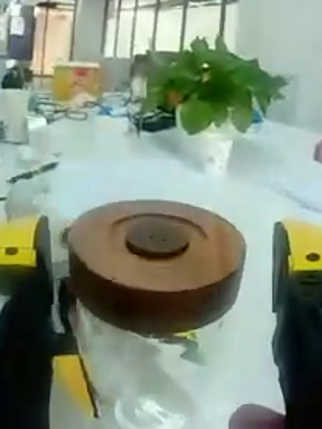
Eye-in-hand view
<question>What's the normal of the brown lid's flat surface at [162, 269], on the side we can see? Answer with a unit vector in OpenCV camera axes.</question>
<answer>(0.07, -0.86, -0.50)</answer>
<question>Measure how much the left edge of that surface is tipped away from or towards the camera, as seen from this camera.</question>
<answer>towards the camera by 6 degrees</answer>
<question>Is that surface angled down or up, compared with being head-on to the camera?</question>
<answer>up</answer>
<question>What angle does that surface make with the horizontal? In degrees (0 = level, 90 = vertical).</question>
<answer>1 degree</answer>
